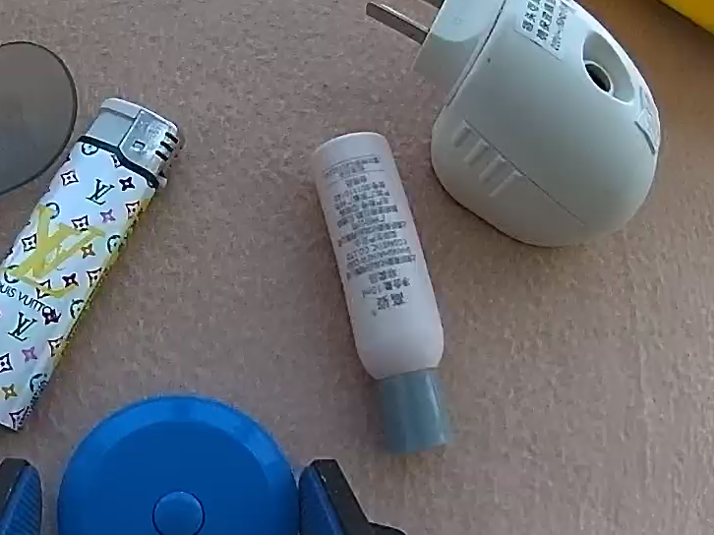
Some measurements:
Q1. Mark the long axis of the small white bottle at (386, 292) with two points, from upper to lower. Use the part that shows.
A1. (342, 135) and (420, 451)

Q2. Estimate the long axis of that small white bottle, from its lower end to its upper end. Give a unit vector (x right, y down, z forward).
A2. [-0.25, -0.96, 0.13]

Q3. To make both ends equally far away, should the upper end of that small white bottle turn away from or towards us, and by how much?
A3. turn it towards us by 5°

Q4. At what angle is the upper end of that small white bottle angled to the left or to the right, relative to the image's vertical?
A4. left by 14°

